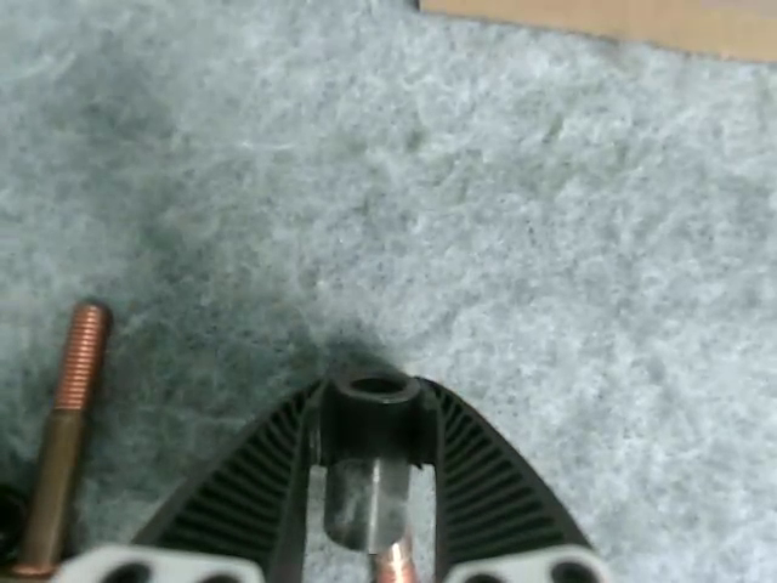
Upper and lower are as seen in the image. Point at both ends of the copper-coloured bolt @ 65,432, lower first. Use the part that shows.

36,576 and 94,304

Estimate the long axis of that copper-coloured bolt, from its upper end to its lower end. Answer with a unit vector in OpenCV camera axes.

(-0.11, 0.97, -0.21)

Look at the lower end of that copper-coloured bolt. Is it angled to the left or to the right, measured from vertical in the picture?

left

